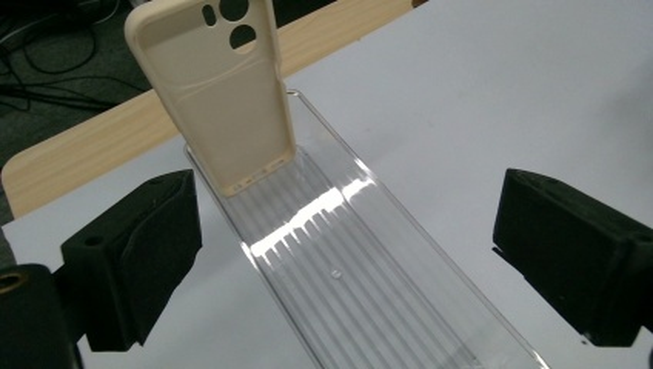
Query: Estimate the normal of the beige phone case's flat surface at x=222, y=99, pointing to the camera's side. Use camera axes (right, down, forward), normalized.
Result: [0.59, 0.66, -0.48]
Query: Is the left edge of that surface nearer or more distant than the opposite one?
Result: Nearer.
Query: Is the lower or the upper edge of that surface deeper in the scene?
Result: Lower.
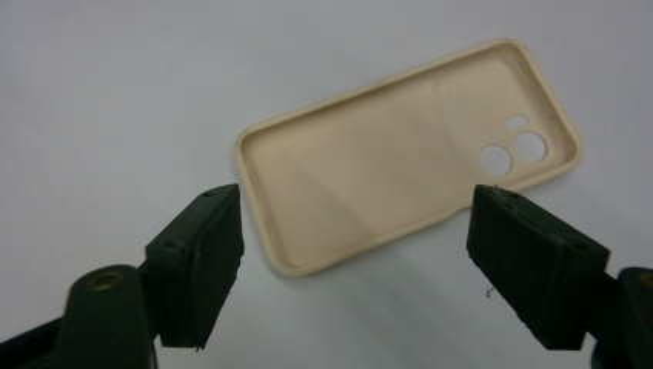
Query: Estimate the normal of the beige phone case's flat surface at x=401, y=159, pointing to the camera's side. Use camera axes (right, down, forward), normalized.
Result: [-0.01, -0.22, -0.98]
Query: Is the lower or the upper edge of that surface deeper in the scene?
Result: Upper.
